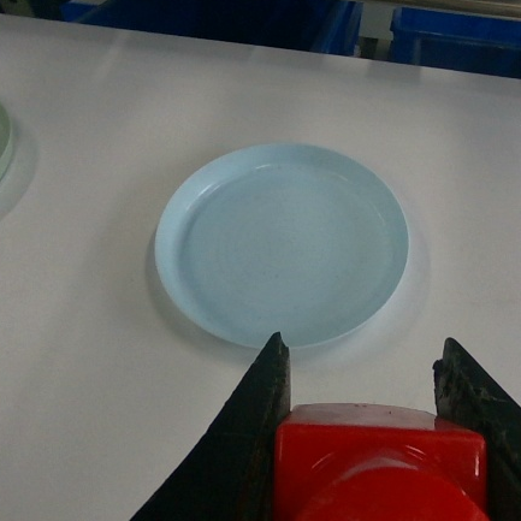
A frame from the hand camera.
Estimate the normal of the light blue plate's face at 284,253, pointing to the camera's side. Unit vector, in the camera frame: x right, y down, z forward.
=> [-0.07, -0.54, -0.84]
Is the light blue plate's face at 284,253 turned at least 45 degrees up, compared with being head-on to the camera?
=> No.
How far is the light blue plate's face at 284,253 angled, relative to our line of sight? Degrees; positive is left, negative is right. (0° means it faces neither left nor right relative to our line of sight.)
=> 2
